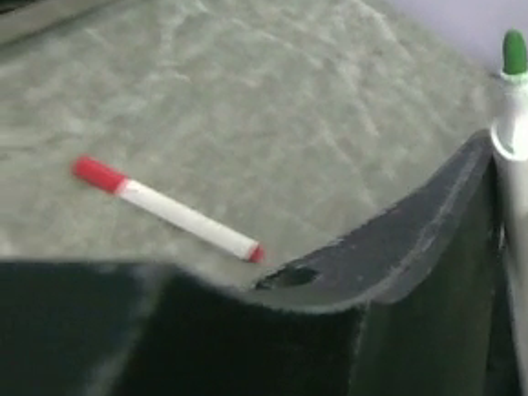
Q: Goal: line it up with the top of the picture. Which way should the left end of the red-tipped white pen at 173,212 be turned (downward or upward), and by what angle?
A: turn it 27° downward
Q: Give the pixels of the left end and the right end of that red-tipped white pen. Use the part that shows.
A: 74,162 and 263,257
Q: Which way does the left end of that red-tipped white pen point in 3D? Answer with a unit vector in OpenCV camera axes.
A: x=-0.87, y=-0.50, z=0.02
